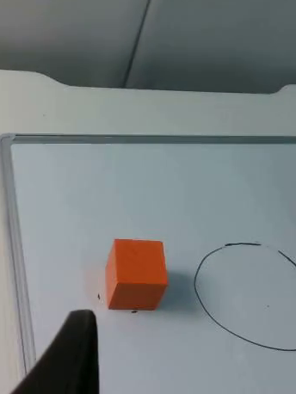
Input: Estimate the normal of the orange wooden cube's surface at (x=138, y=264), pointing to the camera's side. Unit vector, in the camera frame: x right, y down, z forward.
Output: [0.22, -0.64, -0.74]
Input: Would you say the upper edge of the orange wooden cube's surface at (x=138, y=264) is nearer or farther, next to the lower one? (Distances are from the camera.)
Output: farther
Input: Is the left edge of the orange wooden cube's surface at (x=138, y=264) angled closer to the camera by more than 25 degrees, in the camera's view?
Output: no
